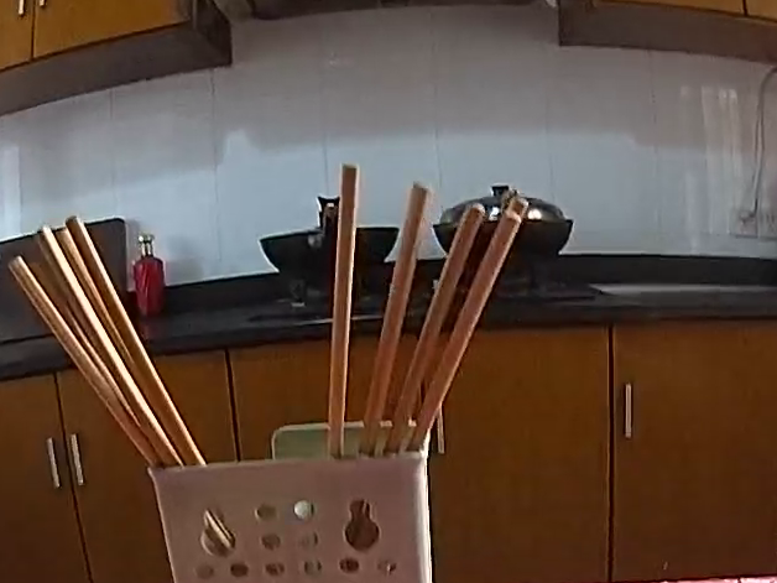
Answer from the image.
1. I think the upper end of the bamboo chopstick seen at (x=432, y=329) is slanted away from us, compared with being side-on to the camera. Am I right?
Nope
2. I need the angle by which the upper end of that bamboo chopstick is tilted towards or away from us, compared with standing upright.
Towards by 24 degrees
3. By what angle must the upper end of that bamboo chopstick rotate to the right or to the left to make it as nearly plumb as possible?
Turn it left by 20 degrees
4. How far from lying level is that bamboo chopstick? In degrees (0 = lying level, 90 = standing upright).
60 degrees
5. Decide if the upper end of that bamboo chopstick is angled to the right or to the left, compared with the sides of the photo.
Right
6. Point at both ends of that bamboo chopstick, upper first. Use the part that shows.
(x=475, y=205) and (x=392, y=454)
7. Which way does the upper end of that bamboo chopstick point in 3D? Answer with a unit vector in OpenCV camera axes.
x=0.25, y=-0.87, z=-0.42
